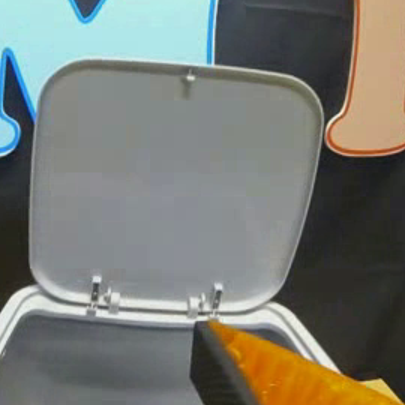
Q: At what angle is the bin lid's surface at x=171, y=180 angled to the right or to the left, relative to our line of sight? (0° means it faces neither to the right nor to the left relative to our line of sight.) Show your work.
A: Normal (right, down, forward): x=0.15, y=0.38, z=-0.91
Result: 5 degrees to the right
